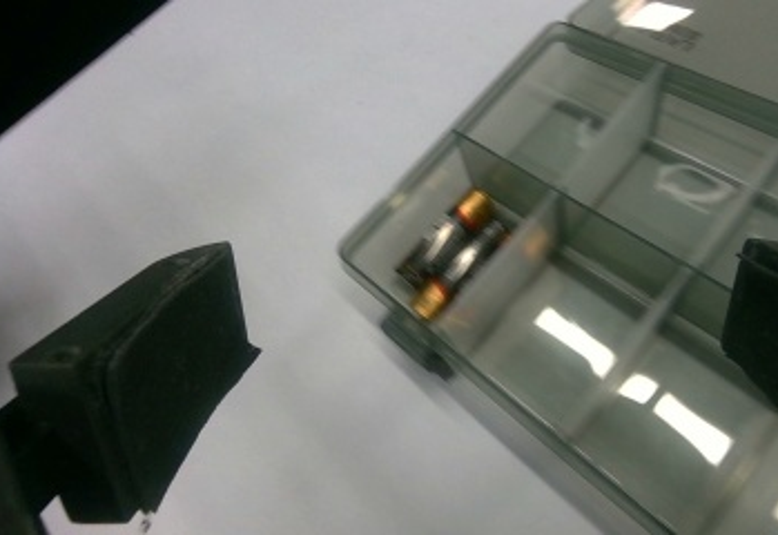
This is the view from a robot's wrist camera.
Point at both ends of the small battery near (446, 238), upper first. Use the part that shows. (487, 195) and (406, 280)
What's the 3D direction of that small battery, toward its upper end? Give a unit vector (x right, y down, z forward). x=0.69, y=-0.72, z=0.01
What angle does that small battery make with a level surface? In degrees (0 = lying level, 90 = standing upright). 3°.
